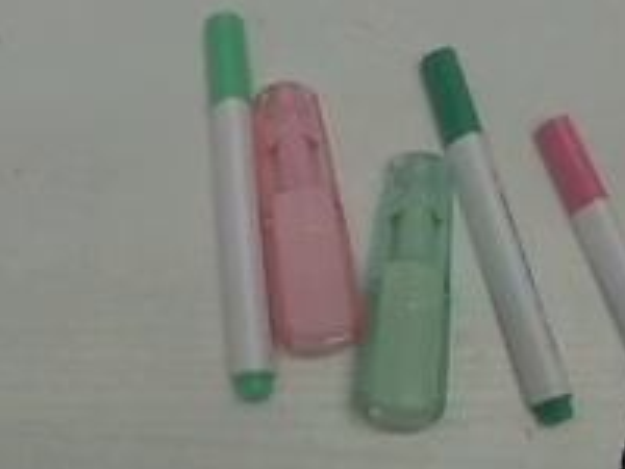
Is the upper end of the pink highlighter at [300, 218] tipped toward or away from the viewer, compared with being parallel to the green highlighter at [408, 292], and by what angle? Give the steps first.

Ends: upper [279, 82]; lower [320, 352]
Axis, lower to upper (right, down, forward): [-0.14, -0.93, 0.33]
Other ends: upper [417, 153]; lower [399, 430]
Other axis, lower to upper: [0.08, -0.94, 0.33]
Result: 0 deg.

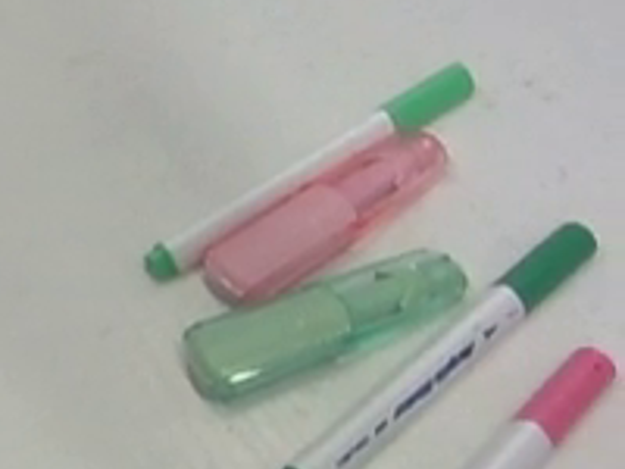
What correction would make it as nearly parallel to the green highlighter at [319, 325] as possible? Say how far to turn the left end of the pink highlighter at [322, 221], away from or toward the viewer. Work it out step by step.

Ends: left [213, 292]; right [441, 144]
Axis, right to left (right, down, forward): [-0.75, 0.54, -0.38]
Other ends: left [188, 374]; right [463, 271]
Other axis, right to left: [-0.89, 0.38, -0.27]
Result: Turn it 7 deg away from the viewer.

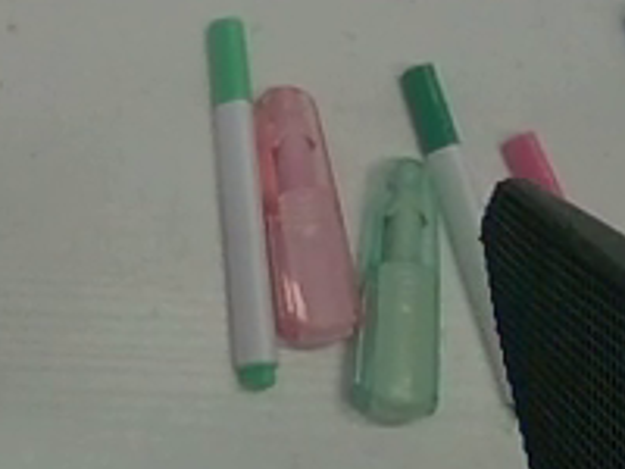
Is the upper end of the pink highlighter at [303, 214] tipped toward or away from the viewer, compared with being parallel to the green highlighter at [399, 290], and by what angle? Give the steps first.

Ends: upper [281, 87]; lower [326, 345]
Axis, lower to upper (right, down, forward): [-0.16, -0.96, 0.25]
Other ends: upper [403, 160]; lower [394, 424]
Other axis, lower to upper: [0.07, -0.94, 0.33]
Result: 5 deg toward.

